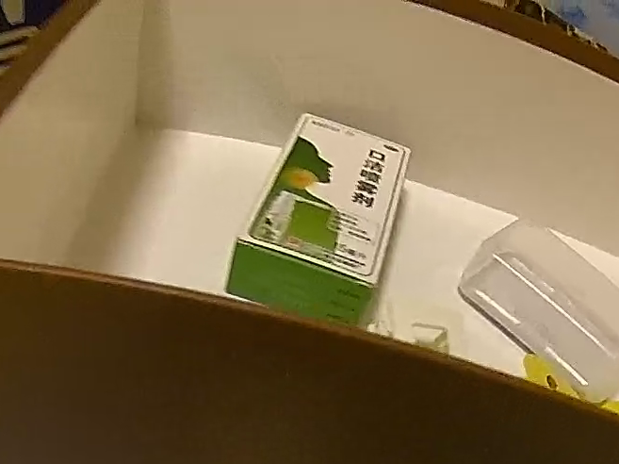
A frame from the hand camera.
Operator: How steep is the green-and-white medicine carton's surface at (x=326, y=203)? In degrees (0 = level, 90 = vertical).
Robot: 1 degree
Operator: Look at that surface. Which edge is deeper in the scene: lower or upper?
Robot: upper
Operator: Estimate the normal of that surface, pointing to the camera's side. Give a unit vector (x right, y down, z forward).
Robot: x=0.24, y=-0.74, z=-0.63
